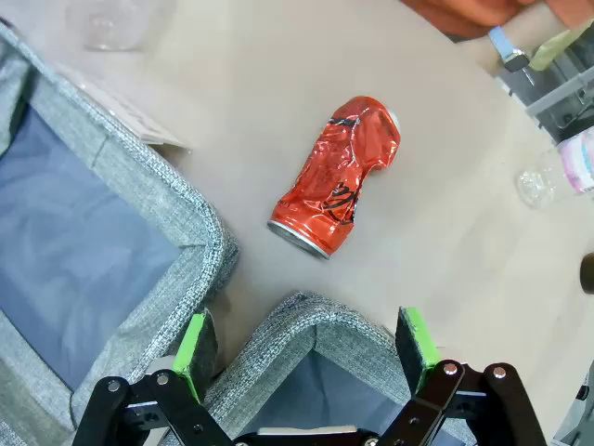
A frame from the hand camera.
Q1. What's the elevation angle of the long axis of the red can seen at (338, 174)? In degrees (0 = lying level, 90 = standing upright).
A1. 2°

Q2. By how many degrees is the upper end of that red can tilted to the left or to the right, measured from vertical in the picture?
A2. right by 29°

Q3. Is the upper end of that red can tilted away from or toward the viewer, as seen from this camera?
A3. away

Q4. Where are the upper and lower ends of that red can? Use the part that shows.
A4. (378, 102) and (298, 246)

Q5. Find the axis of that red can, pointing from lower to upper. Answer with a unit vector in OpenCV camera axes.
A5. (0.48, -0.84, 0.25)

